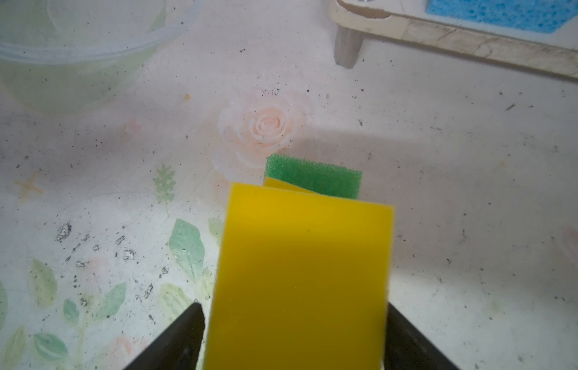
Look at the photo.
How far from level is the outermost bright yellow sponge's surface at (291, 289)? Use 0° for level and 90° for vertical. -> 2 degrees
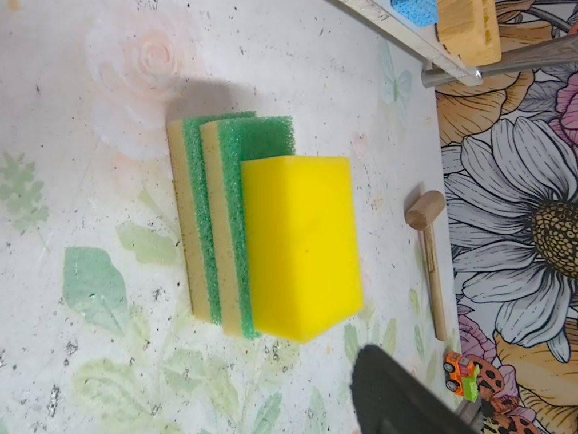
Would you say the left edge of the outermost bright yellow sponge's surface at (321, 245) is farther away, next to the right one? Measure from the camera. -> no
